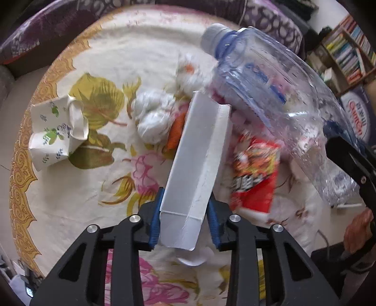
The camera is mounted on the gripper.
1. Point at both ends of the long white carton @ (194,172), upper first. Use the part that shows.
(214,95) and (171,248)
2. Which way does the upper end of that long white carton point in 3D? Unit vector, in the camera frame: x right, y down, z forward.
x=0.28, y=-0.91, z=0.31
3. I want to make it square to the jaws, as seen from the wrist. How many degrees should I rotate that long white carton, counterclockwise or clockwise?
turn it counterclockwise by 19 degrees
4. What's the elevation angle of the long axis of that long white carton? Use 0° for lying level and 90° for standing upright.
3 degrees
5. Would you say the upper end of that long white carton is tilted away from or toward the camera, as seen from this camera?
away
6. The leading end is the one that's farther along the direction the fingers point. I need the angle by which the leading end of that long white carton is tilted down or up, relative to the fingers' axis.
up by 58 degrees
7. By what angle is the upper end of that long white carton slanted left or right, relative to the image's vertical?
right by 16 degrees
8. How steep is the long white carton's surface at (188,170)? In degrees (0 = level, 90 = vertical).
11 degrees
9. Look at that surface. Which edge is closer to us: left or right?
left
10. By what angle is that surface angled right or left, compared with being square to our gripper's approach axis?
right by 23 degrees
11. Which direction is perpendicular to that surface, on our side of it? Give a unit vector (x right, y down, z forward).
x=0.38, y=-0.19, z=-0.91
